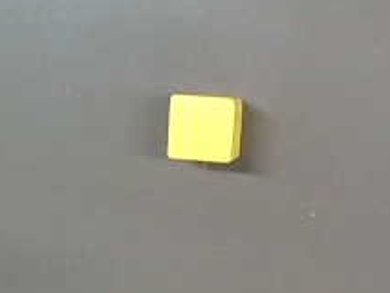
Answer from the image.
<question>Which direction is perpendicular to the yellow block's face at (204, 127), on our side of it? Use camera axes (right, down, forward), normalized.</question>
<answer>(-0.19, 0.06, -0.98)</answer>
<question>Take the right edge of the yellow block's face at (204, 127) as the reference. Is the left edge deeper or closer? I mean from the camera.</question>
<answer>deeper</answer>
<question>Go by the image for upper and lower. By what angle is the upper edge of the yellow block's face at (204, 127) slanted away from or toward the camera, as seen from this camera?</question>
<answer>2° toward</answer>
